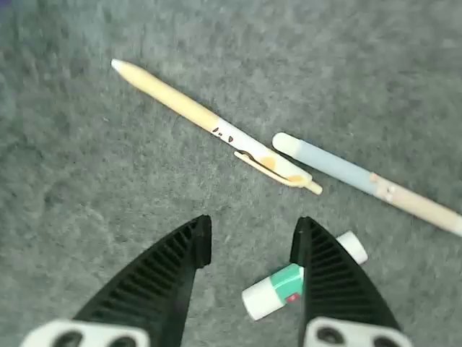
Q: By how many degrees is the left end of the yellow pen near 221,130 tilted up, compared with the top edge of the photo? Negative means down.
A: 34
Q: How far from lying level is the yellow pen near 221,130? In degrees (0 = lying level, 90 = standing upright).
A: 0 degrees
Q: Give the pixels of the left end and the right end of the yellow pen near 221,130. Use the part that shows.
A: 113,58 and 319,195
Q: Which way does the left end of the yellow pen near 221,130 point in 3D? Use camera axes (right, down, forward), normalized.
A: x=-0.83, y=-0.54, z=-0.12
